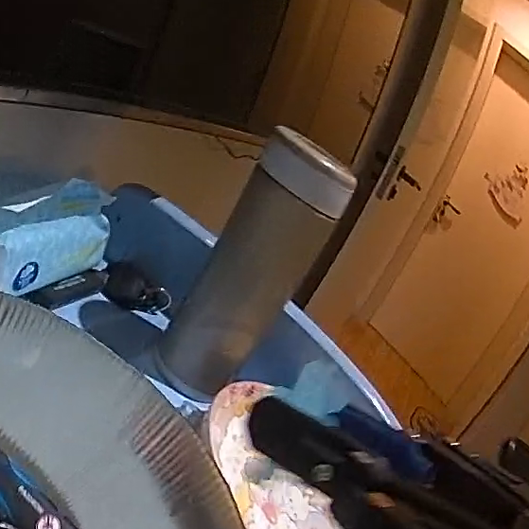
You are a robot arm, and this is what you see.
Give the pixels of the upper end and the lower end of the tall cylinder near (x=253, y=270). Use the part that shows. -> (x=318, y=146) and (x=176, y=387)
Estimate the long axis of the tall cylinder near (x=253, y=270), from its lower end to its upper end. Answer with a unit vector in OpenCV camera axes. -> (0.53, -0.80, -0.29)
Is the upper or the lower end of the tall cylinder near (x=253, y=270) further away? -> Lower
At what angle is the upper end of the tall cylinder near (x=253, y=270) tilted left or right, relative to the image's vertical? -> Right by 31°
